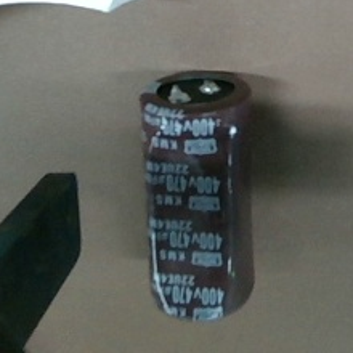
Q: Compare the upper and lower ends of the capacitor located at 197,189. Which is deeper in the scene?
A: Lower
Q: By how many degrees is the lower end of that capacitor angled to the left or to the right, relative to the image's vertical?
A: Right by 2 deg
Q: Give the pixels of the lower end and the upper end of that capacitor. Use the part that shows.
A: 201,322 and 193,71
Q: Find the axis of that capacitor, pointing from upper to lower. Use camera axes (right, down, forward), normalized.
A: (0.06, 0.89, 0.46)
